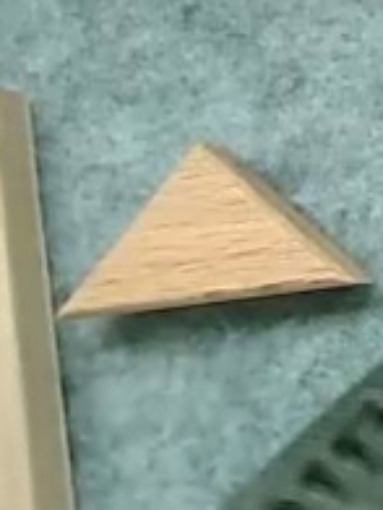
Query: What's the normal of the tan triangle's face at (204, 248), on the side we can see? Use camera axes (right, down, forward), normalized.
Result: [-0.52, -0.05, -0.85]
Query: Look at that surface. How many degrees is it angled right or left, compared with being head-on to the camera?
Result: 31 degrees left
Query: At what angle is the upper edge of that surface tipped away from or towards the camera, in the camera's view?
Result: 4 degrees away from the camera
